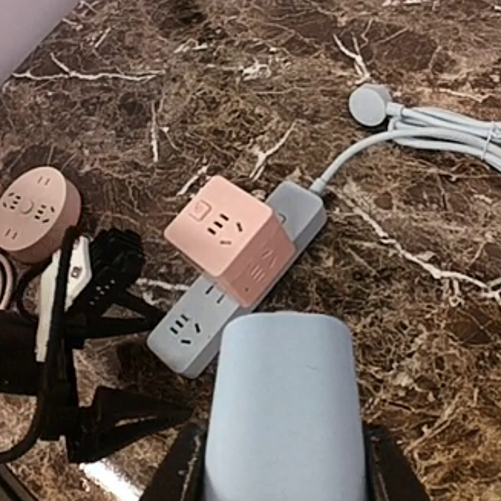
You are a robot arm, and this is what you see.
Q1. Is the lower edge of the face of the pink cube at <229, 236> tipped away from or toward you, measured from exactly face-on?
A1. toward me

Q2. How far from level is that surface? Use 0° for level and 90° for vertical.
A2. 2 degrees

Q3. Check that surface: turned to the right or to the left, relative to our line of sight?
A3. to the left

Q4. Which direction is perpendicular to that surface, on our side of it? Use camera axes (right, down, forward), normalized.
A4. [-0.33, -0.42, -0.85]

